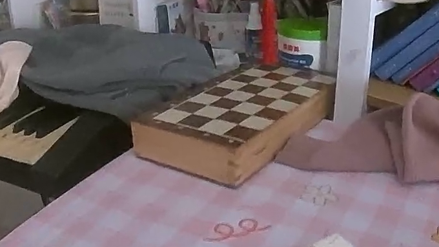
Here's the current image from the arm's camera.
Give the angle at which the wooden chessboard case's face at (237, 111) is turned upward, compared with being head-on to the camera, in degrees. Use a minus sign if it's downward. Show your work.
Normal (right, down, forward): (-0.02, -0.91, -0.41)
Result: 67
